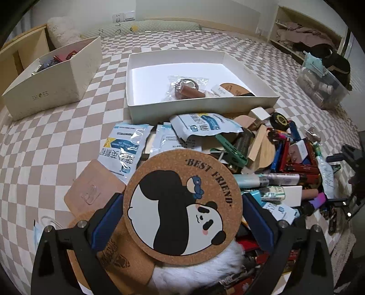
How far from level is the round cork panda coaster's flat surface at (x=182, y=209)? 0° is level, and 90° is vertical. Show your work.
Normal (right, down, forward): [-0.05, -0.26, -0.96]
Up: [0.08, -0.54, -0.84]
Result: 19 degrees

